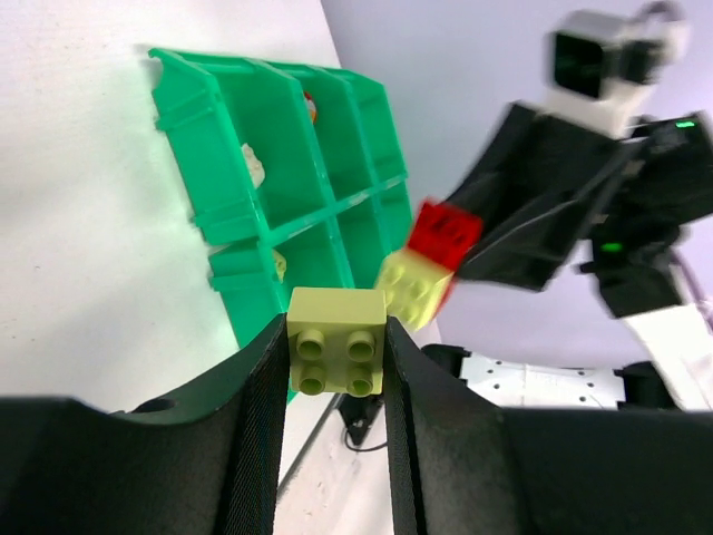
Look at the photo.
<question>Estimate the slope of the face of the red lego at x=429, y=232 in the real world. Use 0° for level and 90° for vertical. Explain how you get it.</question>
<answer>Normal (right, down, forward): x=-0.44, y=-0.12, z=-0.89
Up: x=0.87, y=-0.10, z=-0.48
Result: 87°</answer>
